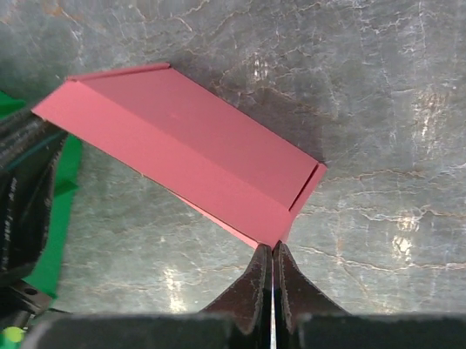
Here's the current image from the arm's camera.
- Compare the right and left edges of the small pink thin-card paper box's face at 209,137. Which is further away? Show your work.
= Normal (right, down, forward): [0.38, -0.76, -0.53]
Result: The right edge
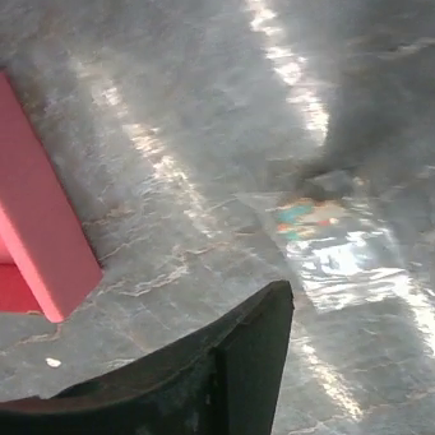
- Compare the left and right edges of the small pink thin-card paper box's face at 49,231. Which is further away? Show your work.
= Normal (right, down, forward): [0.91, 0.01, -0.41]
Result: The right edge
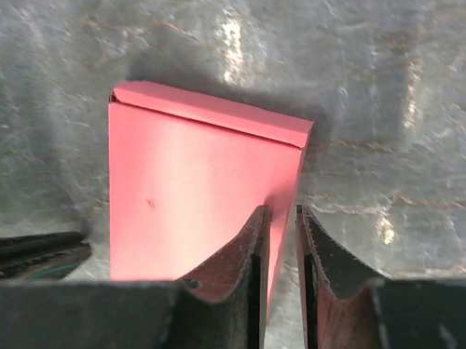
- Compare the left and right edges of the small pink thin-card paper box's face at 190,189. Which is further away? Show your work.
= Normal (right, down, forward): [-0.33, 0.39, -0.86]
Result: The left edge
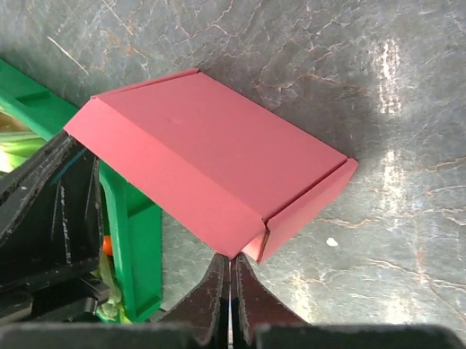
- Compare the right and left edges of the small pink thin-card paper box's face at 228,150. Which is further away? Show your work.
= Normal (right, down, forward): [0.20, -0.77, -0.60]
Result: The right edge
